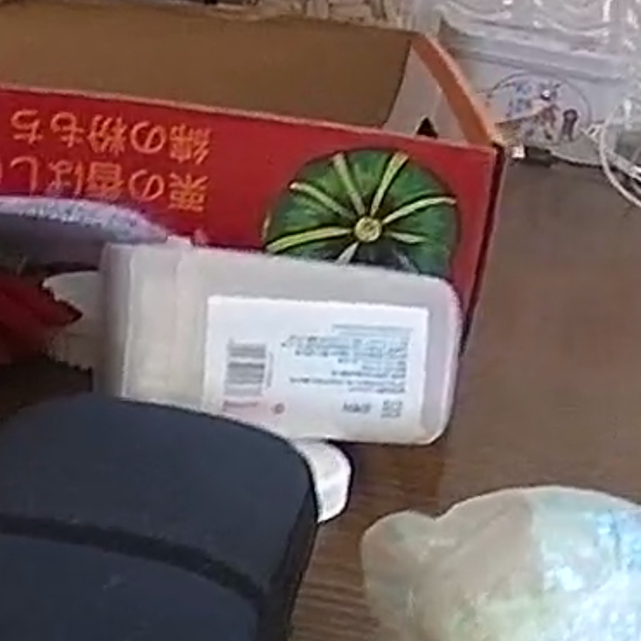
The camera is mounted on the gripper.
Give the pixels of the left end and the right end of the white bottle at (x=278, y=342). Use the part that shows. (x=96, y=309) and (x=458, y=378)
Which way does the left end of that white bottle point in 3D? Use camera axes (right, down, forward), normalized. x=-0.94, y=-0.17, z=-0.30
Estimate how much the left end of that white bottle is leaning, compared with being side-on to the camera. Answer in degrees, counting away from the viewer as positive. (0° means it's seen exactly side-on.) -16
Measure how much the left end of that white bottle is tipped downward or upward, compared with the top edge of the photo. Up by 11°.
